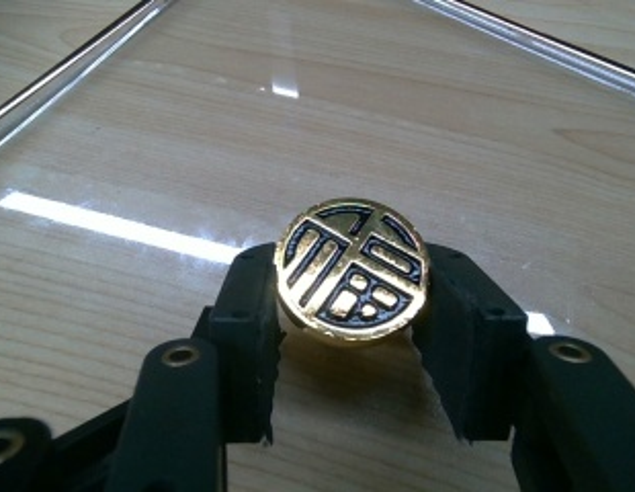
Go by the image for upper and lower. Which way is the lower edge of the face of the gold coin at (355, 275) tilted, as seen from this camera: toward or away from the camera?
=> Toward the camera
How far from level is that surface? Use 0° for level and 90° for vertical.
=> 4°
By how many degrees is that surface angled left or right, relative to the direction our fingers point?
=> 6° left
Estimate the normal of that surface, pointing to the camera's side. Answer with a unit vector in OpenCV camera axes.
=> (-0.04, -0.44, -0.90)
